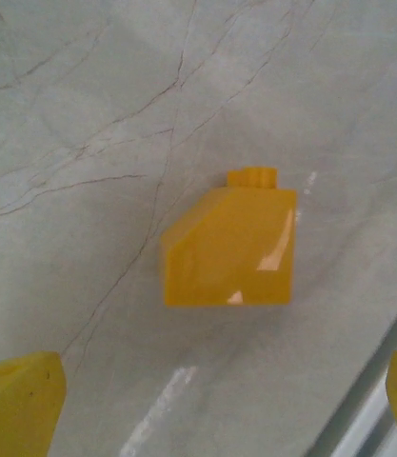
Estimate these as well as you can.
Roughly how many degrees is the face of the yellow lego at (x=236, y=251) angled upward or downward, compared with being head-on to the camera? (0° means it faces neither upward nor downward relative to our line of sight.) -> Down by 9 deg
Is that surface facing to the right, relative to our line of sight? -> Yes
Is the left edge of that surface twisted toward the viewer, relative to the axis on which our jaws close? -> Yes
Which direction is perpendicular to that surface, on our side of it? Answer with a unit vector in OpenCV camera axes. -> x=0.15, y=0.09, z=-0.98
